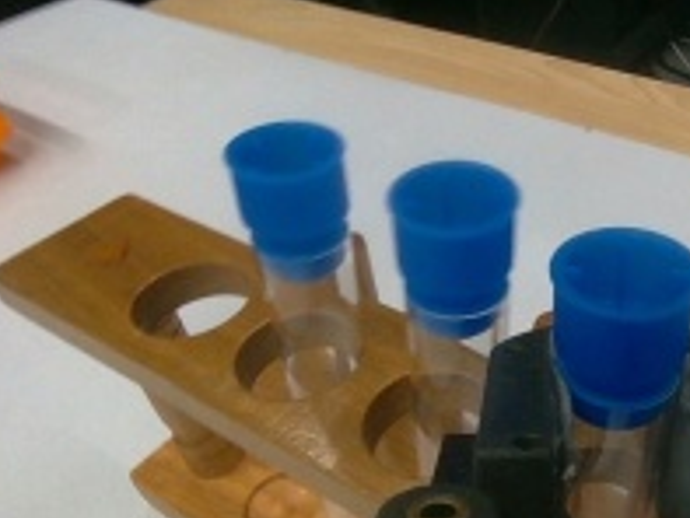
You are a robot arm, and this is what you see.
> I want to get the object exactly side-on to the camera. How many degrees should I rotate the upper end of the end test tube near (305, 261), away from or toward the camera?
turn it away from the camera by 41 degrees
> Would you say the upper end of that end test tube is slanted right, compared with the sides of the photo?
no
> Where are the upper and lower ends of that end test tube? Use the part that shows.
(279, 123) and (330, 392)
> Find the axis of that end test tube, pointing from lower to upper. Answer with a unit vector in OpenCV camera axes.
x=-0.09, y=-0.76, z=-0.64
